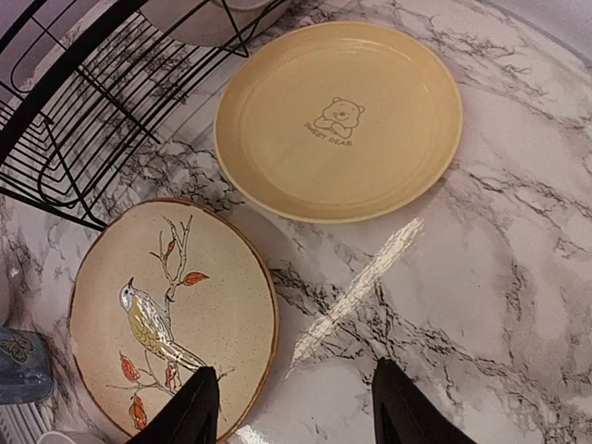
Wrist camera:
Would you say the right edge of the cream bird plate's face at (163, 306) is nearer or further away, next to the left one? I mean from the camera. nearer
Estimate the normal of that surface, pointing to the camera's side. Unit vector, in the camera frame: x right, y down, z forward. (-0.21, -0.28, -0.93)
